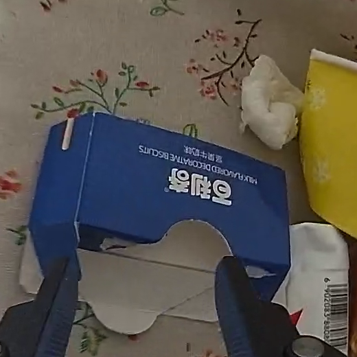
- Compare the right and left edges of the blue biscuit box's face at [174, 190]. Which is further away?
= right
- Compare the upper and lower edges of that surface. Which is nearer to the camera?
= lower
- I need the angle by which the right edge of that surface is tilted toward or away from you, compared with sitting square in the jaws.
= away by 19 deg
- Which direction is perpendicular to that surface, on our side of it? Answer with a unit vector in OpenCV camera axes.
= [0.40, -0.39, -0.83]
